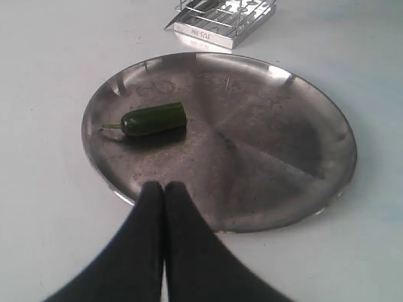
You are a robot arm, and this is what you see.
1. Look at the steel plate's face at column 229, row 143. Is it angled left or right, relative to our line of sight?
Right
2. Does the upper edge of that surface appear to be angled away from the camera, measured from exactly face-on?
Yep
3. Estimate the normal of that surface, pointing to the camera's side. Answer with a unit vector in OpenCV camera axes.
x=0.08, y=-0.72, z=-0.69
